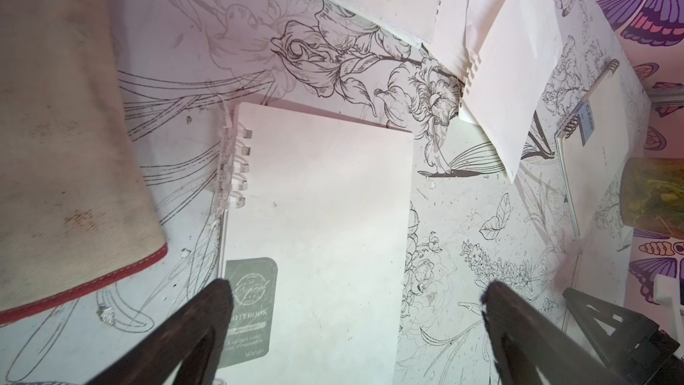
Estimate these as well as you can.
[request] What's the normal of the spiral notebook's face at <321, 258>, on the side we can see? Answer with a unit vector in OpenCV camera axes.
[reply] (0.47, 0.16, -0.87)
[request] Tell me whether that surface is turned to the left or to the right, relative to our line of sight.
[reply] To the right
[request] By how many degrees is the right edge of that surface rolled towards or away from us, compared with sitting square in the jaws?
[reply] 32° away from us
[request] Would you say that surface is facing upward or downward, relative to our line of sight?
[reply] Downward
